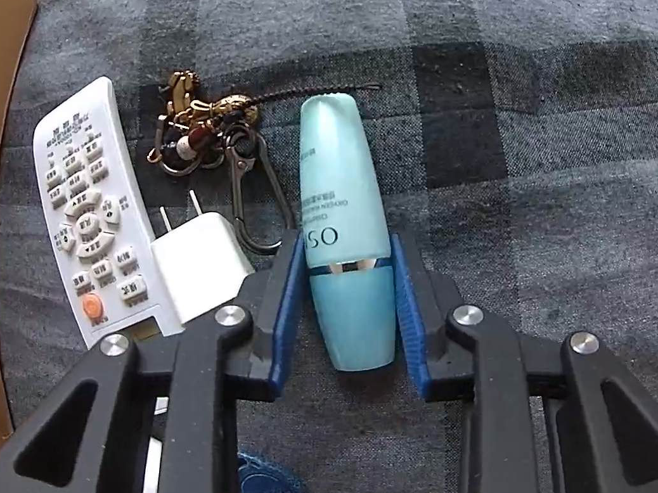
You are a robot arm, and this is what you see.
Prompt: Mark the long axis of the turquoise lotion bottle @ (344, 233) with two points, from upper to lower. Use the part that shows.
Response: (330, 94) and (358, 371)

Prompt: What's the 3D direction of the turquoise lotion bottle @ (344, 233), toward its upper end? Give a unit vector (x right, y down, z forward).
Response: x=-0.09, y=-0.99, z=0.07

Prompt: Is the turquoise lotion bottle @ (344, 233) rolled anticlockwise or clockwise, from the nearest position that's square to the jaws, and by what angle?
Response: 7° anticlockwise

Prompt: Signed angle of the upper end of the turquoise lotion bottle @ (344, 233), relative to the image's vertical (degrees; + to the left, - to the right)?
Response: 6

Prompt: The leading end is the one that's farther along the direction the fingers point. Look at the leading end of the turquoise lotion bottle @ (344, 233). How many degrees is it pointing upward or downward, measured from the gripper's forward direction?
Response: 56° up

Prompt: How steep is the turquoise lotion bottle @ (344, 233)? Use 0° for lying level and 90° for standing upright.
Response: 0°

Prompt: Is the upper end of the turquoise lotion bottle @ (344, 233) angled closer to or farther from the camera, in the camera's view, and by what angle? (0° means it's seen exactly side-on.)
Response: 7° farther

